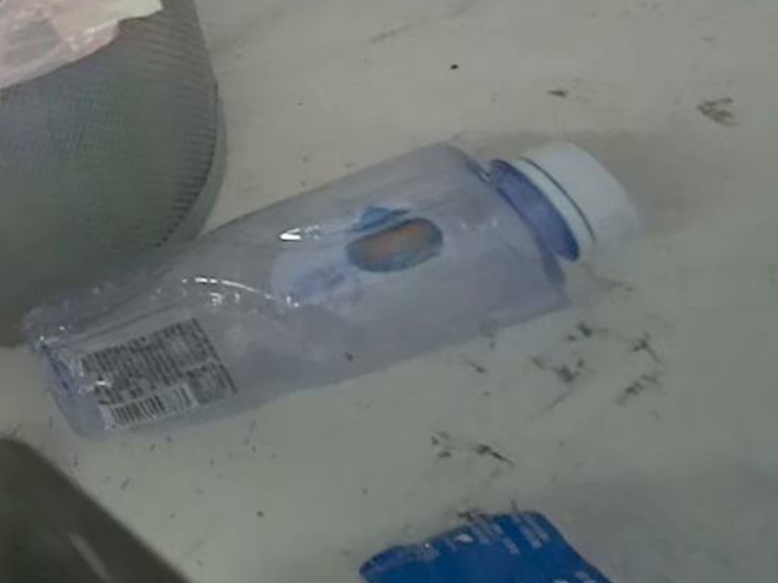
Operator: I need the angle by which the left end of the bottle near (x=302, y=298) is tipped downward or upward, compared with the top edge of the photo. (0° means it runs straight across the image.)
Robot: down by 20°
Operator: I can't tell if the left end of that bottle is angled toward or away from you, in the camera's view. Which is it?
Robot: toward
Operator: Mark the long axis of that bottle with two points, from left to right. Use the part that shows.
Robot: (x=52, y=390) and (x=617, y=181)
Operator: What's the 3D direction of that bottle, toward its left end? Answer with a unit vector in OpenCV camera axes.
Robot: [-0.86, 0.46, -0.23]
